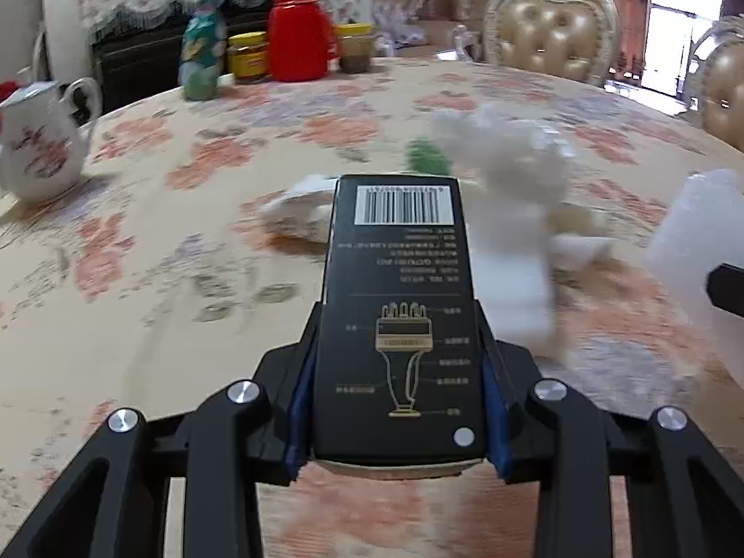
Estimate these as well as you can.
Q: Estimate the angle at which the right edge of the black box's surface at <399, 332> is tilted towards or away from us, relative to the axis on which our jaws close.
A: Away by 1°.
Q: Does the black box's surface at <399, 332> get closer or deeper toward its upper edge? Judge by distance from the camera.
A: Deeper.
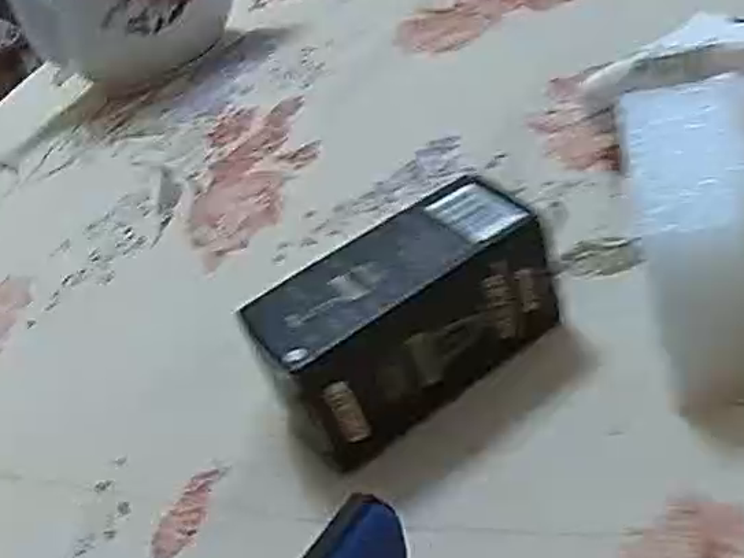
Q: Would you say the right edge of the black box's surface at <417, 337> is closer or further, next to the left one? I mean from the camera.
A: Further.
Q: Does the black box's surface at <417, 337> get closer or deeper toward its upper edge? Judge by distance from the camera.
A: Closer.
